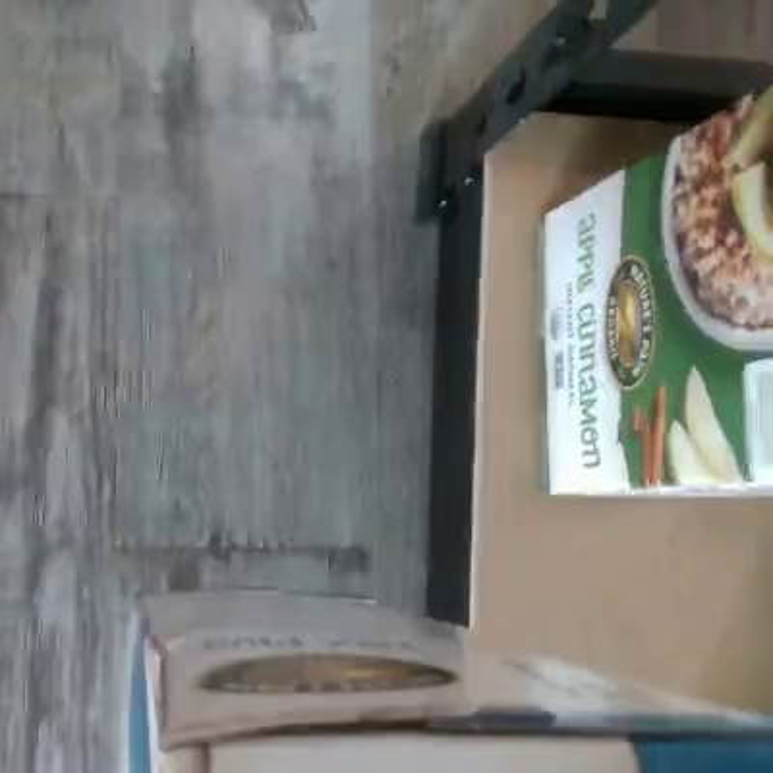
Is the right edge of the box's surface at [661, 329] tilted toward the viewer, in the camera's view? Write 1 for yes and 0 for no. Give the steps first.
Normal (right, down, forward): [-0.96, 0.00, -0.30]
Result: 1

